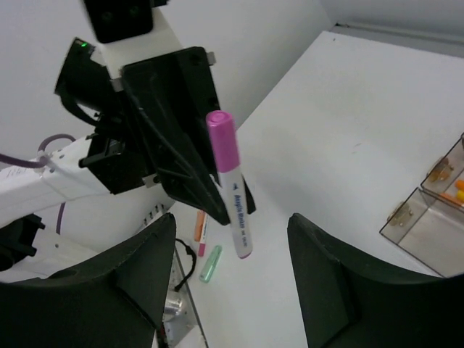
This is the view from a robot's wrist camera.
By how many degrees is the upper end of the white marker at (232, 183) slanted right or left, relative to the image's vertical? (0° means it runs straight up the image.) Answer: Left by 10 deg
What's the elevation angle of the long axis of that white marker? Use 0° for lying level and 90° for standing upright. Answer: 55 deg
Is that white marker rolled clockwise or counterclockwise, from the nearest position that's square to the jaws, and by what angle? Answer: Counterclockwise by 7 deg
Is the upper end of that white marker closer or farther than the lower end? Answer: Closer
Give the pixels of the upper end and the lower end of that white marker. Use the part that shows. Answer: (219, 110) and (246, 257)
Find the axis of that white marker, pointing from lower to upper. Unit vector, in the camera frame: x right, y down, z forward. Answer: [-0.13, -0.73, -0.67]
